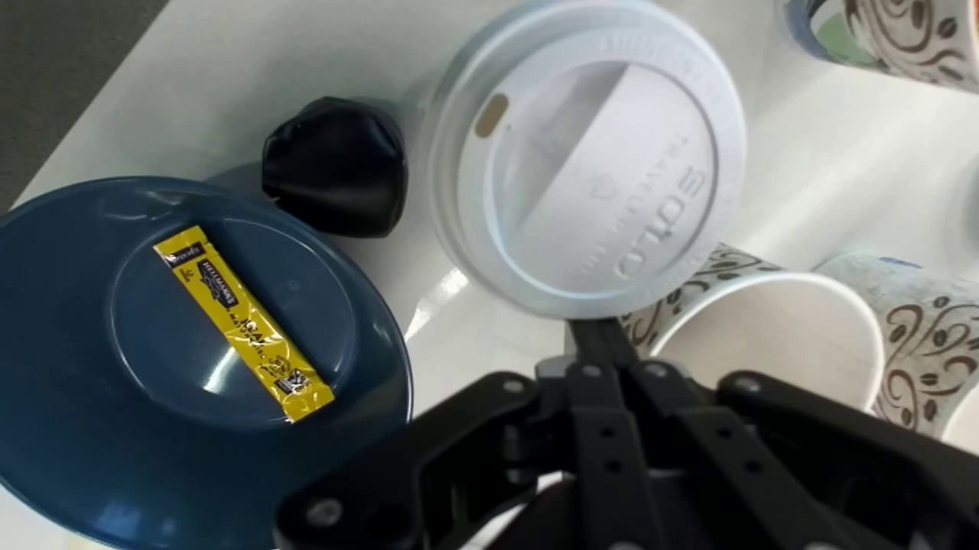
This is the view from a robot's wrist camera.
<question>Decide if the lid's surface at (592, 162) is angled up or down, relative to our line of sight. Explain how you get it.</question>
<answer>Normal (right, down, forward): x=0.06, y=0.37, z=-0.93
Result: Down</answer>
